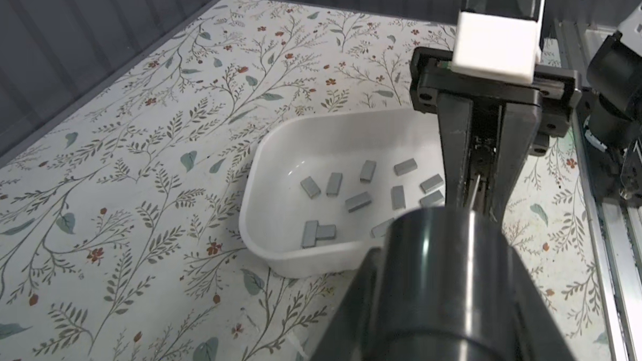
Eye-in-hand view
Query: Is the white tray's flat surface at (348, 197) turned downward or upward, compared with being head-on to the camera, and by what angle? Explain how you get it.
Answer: Normal (right, down, forward): [-0.16, -0.58, -0.80]
Result: 33 degrees up
